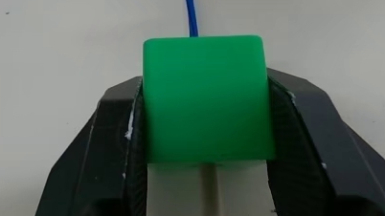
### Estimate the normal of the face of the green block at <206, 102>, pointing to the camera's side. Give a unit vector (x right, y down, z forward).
x=0.01, y=-0.22, z=-0.97

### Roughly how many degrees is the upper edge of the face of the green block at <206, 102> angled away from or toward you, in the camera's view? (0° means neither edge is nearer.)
Away by 14 degrees.

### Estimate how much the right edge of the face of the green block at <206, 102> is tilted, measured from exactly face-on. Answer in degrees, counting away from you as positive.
2

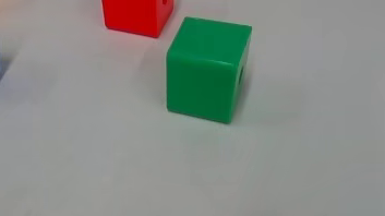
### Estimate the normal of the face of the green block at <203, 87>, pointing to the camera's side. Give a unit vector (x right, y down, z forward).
x=-0.23, y=0.60, z=-0.77

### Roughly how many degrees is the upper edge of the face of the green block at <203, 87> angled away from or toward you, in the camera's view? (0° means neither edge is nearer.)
Toward by 35 degrees.

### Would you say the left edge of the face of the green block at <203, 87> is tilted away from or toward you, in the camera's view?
Away.

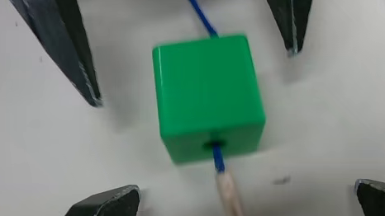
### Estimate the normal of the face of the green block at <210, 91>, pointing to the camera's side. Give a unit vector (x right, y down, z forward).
x=-0.05, y=-0.44, z=-0.90

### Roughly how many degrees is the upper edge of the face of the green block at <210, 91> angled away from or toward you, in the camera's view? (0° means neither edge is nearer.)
Away by 29 degrees.

